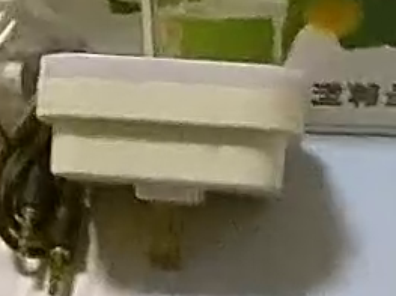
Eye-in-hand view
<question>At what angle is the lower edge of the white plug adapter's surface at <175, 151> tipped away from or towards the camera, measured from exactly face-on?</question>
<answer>0°</answer>
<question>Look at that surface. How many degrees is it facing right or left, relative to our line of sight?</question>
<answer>7° left</answer>
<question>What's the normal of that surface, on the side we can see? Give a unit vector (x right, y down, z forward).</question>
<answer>(-0.10, 0.00, -0.99)</answer>
